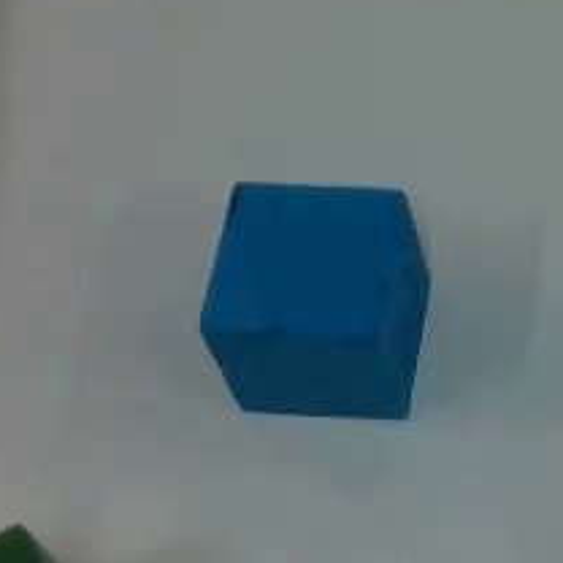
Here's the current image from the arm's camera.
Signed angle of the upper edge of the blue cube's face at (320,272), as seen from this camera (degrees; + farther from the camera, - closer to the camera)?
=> 33
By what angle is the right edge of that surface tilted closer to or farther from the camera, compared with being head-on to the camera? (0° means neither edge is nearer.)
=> Closer to the camera by 13°
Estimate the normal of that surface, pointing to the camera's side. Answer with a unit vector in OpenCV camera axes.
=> (-0.21, -0.53, -0.82)
